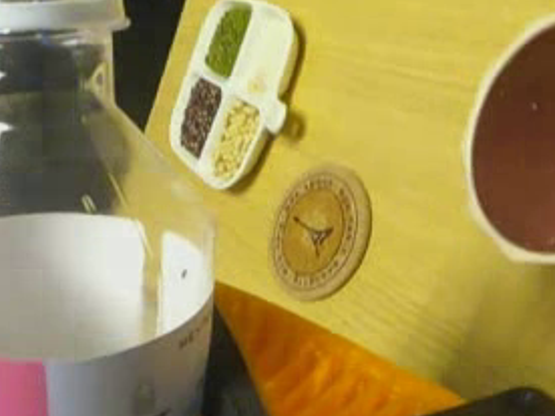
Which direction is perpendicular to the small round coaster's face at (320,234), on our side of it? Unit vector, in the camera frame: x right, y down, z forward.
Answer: [-0.79, -0.18, -0.58]
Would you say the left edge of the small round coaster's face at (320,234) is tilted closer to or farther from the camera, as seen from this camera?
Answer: Farther from the camera
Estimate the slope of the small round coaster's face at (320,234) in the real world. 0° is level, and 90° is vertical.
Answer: 1 degree
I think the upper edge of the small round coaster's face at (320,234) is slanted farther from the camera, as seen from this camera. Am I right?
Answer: Yes
